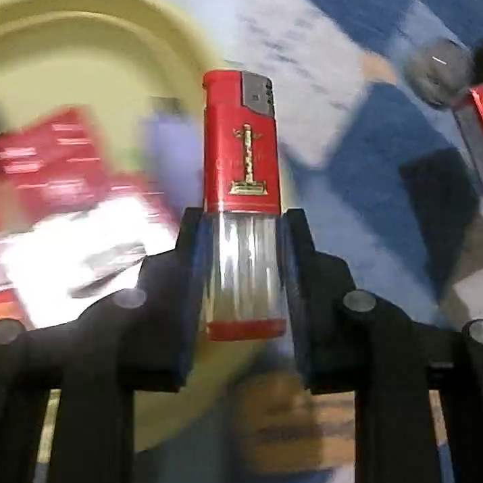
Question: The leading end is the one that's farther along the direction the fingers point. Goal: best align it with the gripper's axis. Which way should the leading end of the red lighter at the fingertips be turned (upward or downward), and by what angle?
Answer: turn it 51 degrees downward

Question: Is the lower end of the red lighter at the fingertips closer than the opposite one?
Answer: yes

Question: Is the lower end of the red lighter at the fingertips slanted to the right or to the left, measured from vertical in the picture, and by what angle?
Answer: 1 degree to the right

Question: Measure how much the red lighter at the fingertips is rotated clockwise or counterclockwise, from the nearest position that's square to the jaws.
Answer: 1 degree counterclockwise

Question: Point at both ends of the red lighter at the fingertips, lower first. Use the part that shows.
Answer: x=247, y=340 and x=240, y=69

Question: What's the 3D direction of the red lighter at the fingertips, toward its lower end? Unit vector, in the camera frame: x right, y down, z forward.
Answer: x=0.02, y=0.99, z=-0.12

